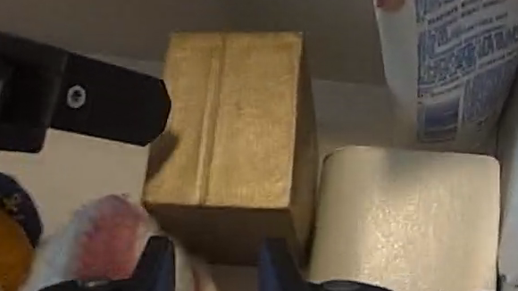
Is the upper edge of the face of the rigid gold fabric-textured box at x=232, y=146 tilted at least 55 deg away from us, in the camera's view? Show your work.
Normal (right, down, forward): x=-0.12, y=-0.56, z=-0.82
Result: No.

